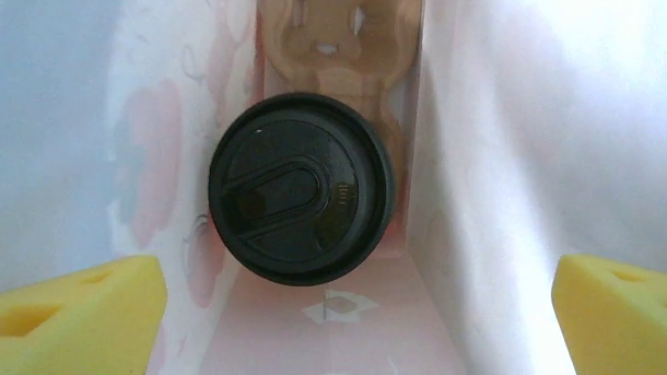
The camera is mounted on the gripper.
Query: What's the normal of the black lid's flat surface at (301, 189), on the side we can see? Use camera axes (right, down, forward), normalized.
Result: [-0.05, 0.11, -0.99]
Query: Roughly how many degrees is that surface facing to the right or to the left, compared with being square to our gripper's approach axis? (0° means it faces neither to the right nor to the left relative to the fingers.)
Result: 0°
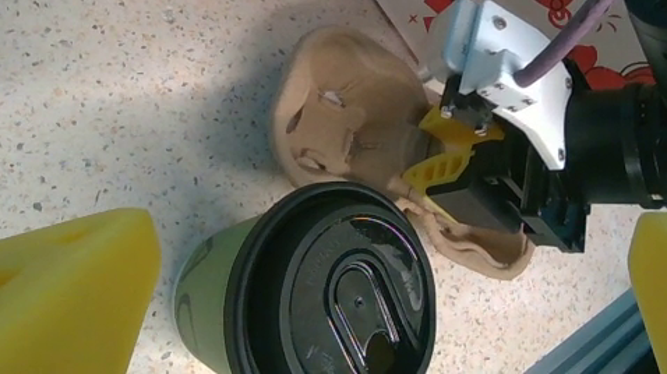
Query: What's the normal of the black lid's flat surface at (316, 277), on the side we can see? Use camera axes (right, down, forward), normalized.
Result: [0.57, -0.07, -0.82]
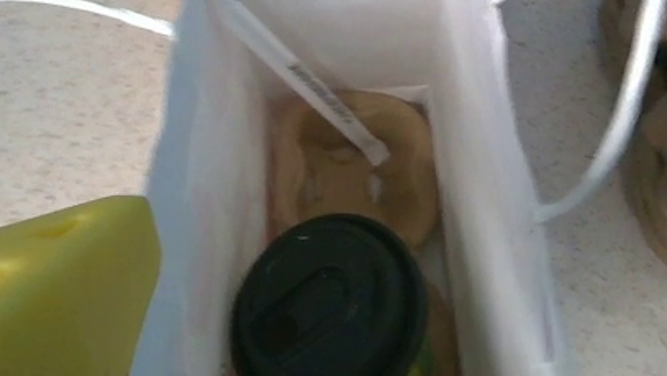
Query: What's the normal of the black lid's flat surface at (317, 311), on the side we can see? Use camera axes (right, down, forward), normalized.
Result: [-0.24, -0.51, -0.82]
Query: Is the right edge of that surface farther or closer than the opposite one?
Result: closer
